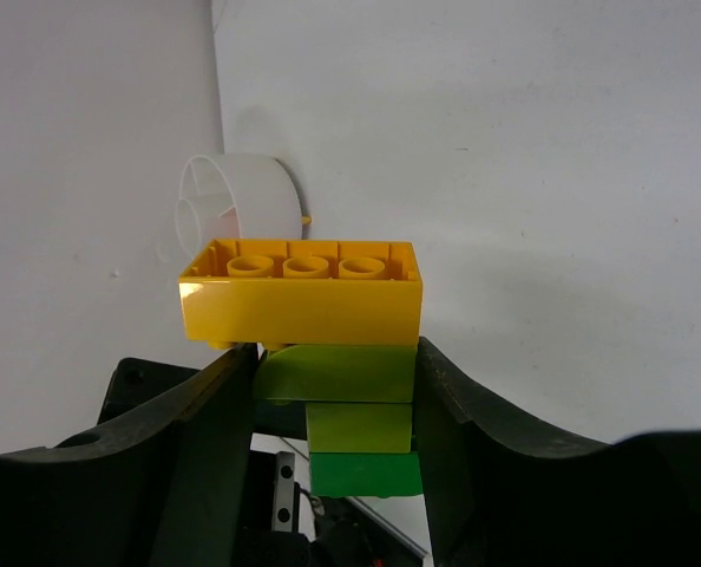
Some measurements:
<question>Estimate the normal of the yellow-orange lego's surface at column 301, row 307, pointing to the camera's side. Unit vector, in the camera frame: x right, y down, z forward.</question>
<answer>[-0.02, 0.43, -0.90]</answer>
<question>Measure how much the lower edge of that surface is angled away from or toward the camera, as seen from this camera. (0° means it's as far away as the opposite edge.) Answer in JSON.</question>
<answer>{"direction": "away", "degrees": 29}</answer>
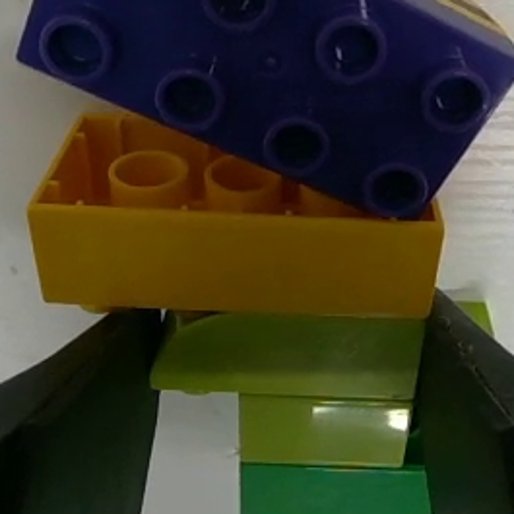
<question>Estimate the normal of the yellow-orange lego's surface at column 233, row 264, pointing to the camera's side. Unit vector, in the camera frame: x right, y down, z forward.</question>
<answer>[-0.05, 0.58, -0.81]</answer>
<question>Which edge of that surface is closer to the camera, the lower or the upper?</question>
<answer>the upper edge</answer>
